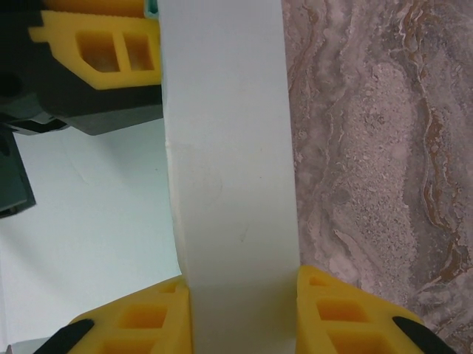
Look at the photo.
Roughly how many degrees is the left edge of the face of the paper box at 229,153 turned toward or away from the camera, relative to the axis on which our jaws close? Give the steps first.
Normal (right, down, forward): (0.19, 0.01, -0.98)
Line between the fingertips: (1.00, -0.02, -0.01)
Result: Toward by 11 deg.
